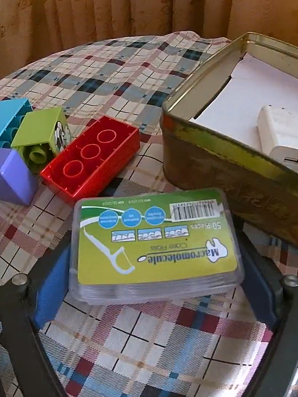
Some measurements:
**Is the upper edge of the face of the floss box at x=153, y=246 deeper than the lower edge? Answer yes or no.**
yes

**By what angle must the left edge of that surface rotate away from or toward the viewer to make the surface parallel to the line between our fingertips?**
turn it toward the viewer by 2 degrees

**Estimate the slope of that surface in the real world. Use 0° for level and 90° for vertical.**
2 degrees

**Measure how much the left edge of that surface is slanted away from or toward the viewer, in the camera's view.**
away from the viewer by 2 degrees

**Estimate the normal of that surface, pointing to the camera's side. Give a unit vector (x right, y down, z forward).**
[-0.06, -0.50, -0.86]

